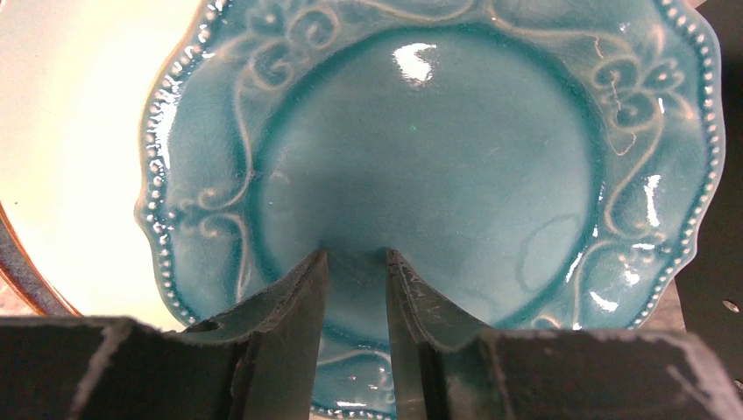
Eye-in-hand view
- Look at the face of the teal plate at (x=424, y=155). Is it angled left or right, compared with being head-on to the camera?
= right
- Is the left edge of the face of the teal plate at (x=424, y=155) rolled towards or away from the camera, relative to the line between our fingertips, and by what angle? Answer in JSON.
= {"direction": "towards", "degrees": 5}
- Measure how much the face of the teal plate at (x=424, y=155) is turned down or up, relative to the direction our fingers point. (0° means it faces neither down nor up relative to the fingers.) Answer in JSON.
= {"direction": "up", "degrees": 29}
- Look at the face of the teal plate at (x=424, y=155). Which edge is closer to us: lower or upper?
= the upper edge
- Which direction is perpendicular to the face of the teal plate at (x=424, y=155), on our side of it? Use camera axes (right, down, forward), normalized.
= [0.08, 0.37, -0.93]
